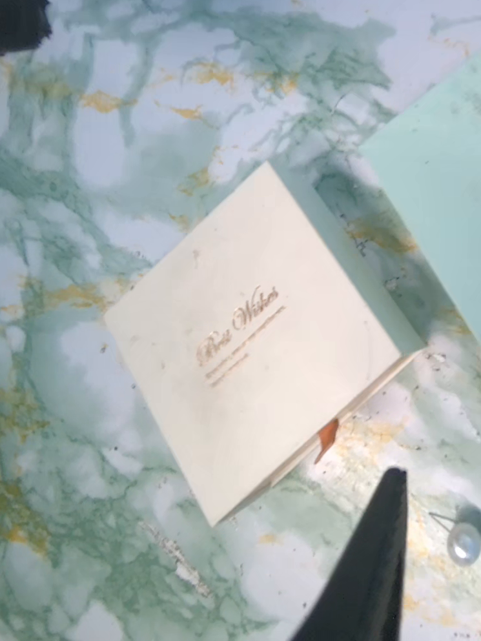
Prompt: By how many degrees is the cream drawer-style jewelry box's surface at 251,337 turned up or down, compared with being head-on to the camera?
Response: 3° down

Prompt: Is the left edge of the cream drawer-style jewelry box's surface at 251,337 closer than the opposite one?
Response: no

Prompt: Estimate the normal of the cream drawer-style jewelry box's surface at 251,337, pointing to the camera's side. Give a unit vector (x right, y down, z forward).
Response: [-0.58, 0.01, -0.81]

